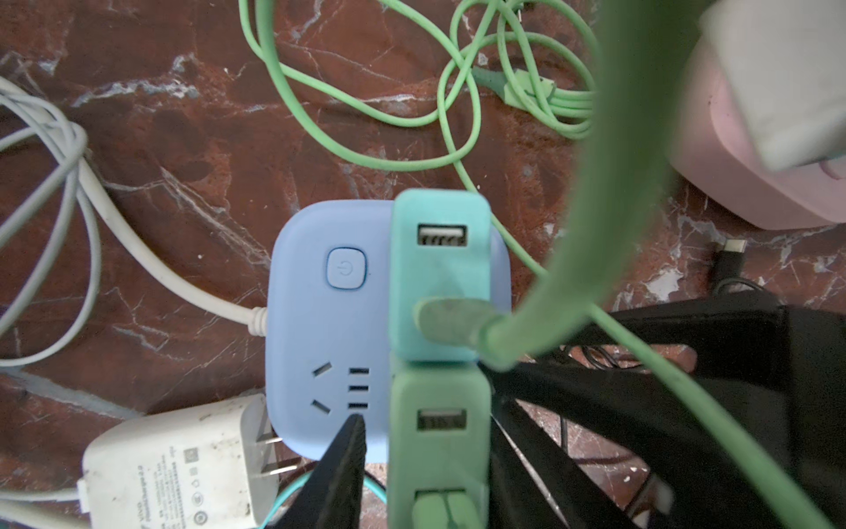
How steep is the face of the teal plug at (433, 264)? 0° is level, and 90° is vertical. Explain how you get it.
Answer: Normal (right, down, forward): (0.07, -0.03, -1.00)
Up: (0.09, -0.01, -1.00)
Result: 2 degrees.
